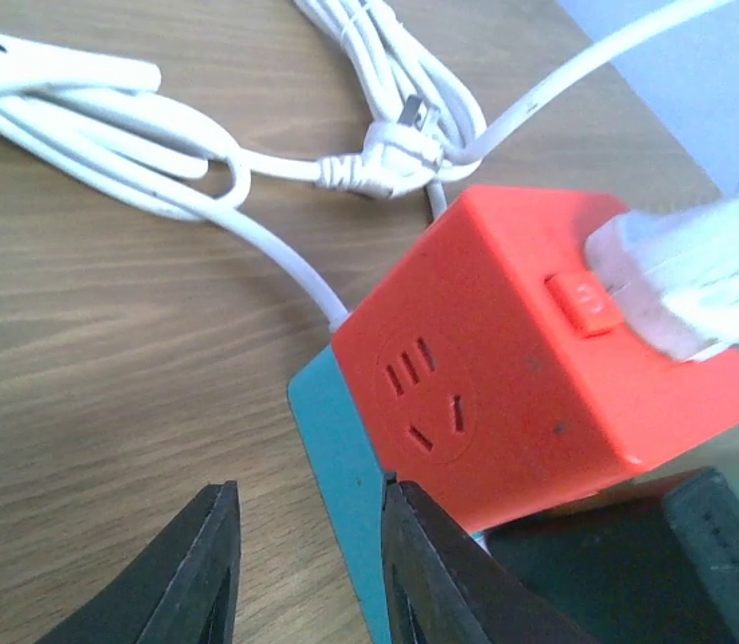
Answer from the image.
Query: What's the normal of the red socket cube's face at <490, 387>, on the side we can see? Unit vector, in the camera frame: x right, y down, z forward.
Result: x=-0.76, y=0.11, z=-0.64
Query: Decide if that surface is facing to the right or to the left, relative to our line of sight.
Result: to the left
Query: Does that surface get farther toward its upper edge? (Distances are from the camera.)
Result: no
